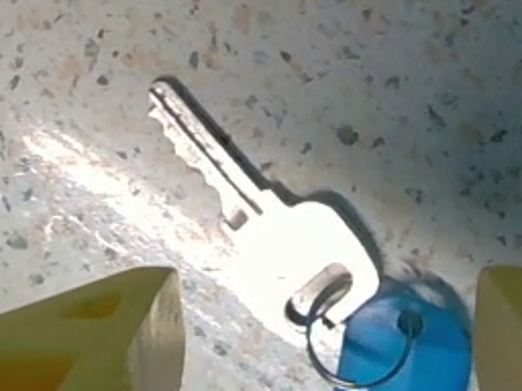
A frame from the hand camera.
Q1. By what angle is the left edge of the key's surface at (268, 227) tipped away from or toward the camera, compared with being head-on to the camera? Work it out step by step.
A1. Normal (right, down, forward): [-0.33, 0.24, -0.91]
Result: Away by 20°

